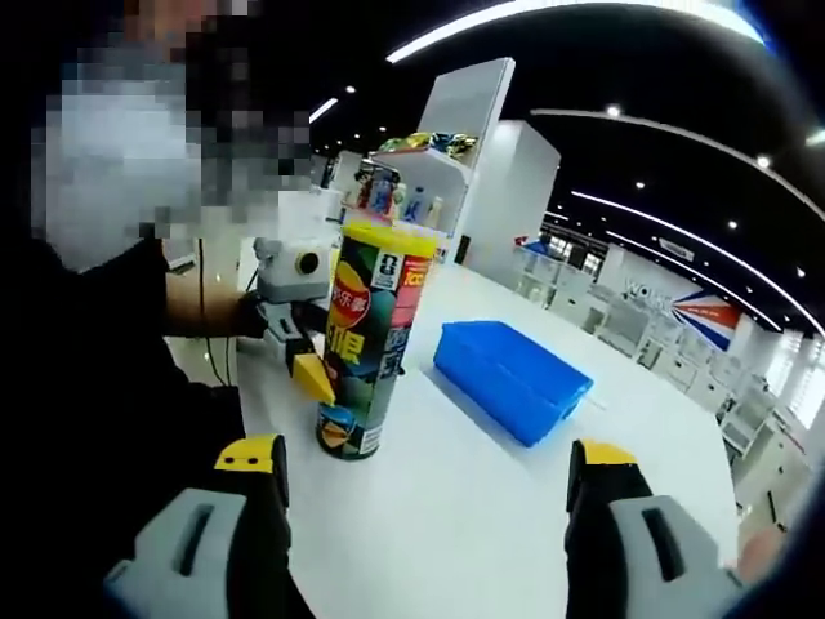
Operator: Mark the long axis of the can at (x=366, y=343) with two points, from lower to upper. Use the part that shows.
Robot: (x=350, y=459) and (x=388, y=227)
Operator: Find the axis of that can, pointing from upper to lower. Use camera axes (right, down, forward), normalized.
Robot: x=-0.22, y=0.91, z=0.34
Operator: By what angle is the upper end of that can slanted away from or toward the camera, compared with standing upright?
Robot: 0°
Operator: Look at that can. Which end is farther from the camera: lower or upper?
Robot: lower
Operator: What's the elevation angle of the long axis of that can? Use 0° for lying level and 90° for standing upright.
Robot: 87°
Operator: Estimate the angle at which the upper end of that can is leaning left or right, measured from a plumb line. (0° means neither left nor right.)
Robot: left by 3°
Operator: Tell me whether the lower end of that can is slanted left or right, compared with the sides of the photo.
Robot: left
